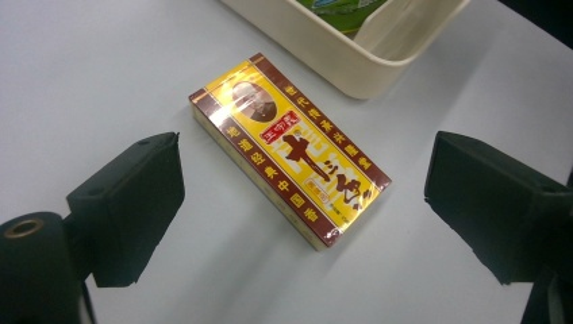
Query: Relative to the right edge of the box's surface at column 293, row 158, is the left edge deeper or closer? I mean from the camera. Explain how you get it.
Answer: Normal (right, down, forward): [0.17, -0.38, -0.91]
Result: closer
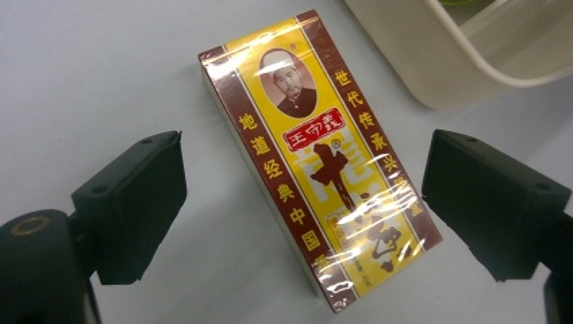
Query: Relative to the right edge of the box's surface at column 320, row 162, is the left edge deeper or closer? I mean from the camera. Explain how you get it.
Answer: Normal (right, down, forward): [0.18, -0.16, -0.97]
Result: closer
